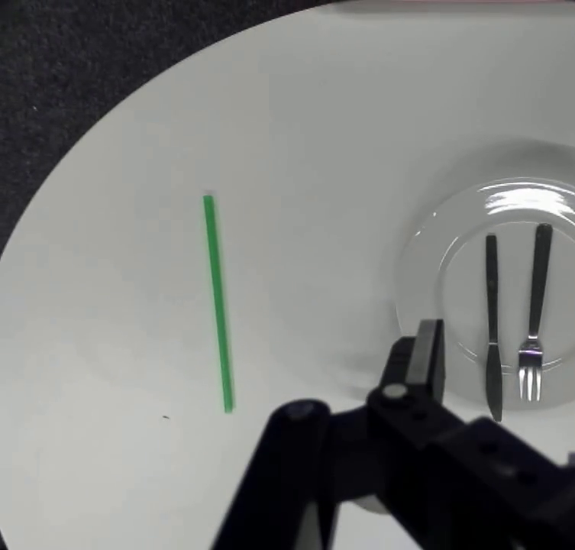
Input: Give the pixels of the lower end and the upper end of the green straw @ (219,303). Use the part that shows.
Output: (229,412) and (208,195)
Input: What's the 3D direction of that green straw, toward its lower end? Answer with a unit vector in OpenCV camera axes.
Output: (0.05, 0.94, 0.33)
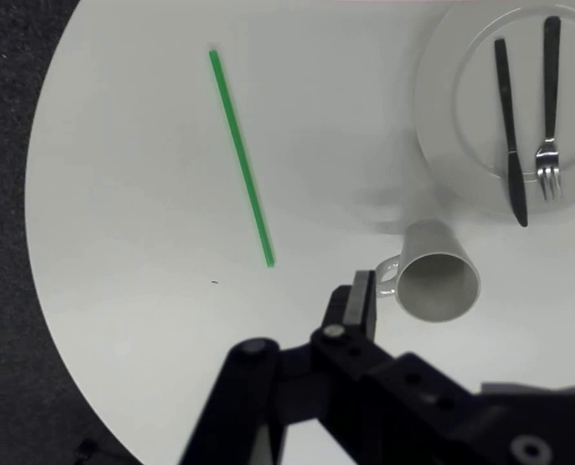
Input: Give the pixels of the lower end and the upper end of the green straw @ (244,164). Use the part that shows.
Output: (272,267) and (212,49)
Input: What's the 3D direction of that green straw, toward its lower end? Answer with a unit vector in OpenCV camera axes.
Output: (0.21, 0.89, 0.40)
